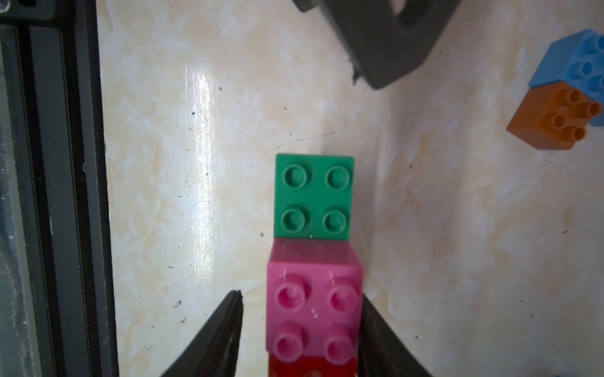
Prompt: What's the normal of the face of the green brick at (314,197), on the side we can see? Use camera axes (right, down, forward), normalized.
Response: (0.04, 0.11, -0.99)

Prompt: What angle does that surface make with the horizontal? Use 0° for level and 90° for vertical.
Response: 3°.

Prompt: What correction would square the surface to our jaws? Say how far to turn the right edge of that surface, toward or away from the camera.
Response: Turn it 1° toward the camera.

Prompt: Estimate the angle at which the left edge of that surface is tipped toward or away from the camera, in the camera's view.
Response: 6° toward.

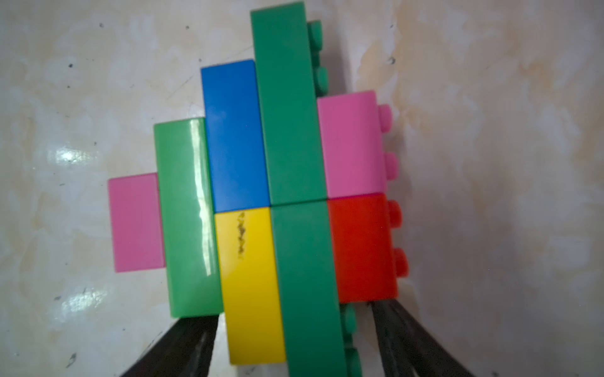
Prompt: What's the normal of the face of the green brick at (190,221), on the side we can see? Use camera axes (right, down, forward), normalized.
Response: (-0.03, 0.00, -1.00)

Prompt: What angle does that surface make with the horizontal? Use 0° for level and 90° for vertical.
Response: 0°.

